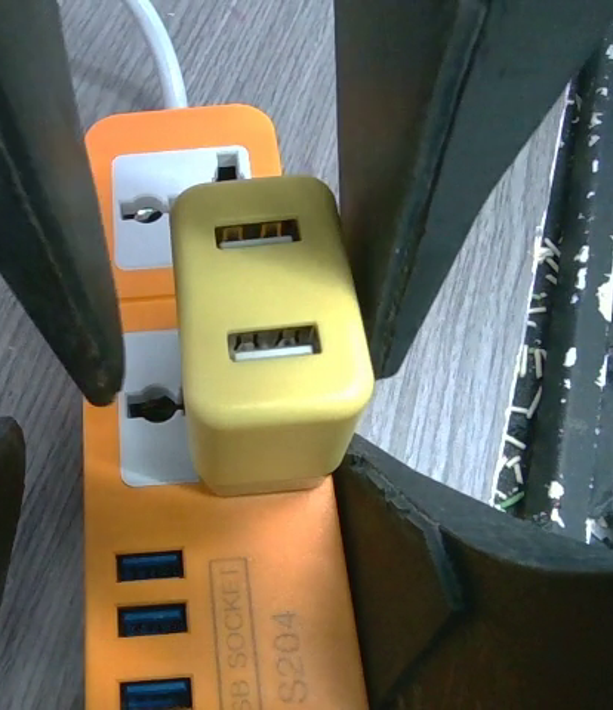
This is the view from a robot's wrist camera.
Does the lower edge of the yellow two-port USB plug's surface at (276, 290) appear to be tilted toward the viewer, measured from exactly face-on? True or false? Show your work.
Normal (right, down, forward): [0.09, -0.38, -0.92]
Result: True.
